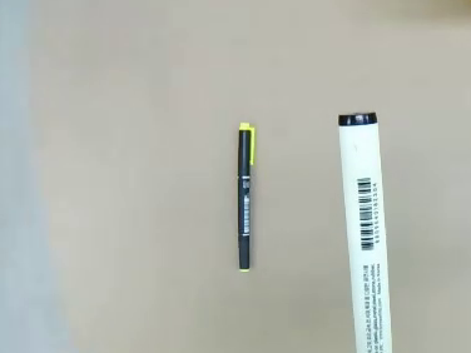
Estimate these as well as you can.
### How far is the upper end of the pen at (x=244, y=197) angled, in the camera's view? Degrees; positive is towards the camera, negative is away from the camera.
4

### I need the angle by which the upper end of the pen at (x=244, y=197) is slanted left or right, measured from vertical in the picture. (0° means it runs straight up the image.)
right by 1 degree

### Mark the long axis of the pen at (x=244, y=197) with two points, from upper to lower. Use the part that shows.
(x=247, y=123) and (x=243, y=271)

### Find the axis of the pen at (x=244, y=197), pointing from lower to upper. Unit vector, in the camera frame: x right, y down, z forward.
x=0.02, y=-1.00, z=-0.02

